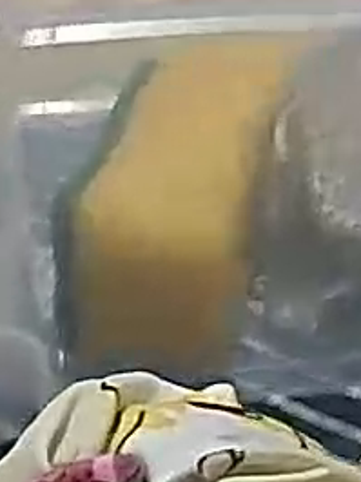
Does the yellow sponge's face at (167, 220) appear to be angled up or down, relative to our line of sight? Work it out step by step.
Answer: Normal (right, down, forward): x=0.20, y=0.53, z=-0.83
Result: Down
